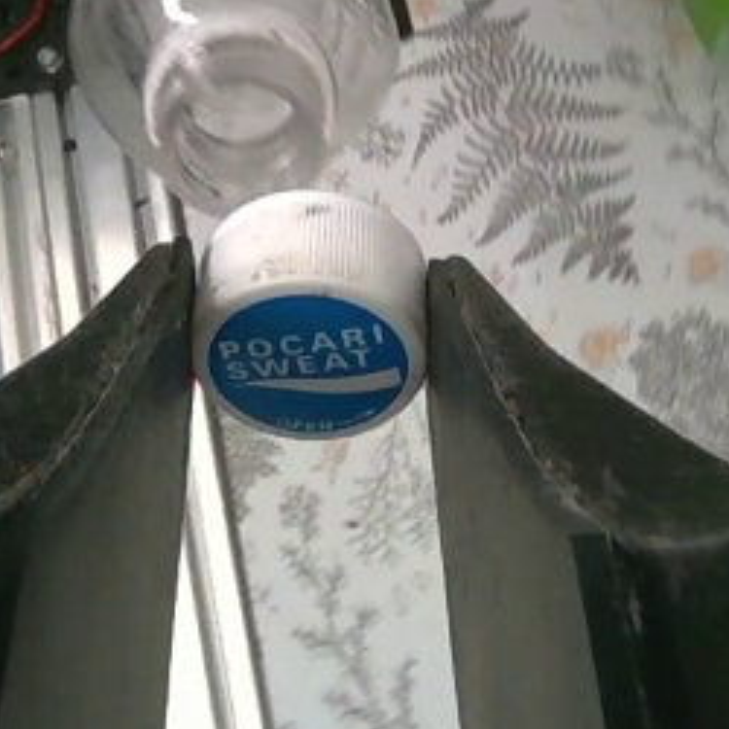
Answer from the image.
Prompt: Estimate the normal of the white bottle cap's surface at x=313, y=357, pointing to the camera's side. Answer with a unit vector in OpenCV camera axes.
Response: x=0.01, y=0.70, z=-0.72

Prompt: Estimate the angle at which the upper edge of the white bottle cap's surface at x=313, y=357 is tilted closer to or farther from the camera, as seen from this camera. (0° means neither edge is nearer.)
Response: 44 degrees closer.

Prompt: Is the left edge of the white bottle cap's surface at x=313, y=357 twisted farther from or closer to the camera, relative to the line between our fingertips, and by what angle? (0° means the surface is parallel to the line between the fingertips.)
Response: 0 degrees.

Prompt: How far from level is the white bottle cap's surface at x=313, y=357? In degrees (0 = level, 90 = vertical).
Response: 57 degrees.

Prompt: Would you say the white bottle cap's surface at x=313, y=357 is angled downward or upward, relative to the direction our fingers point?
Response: Up.

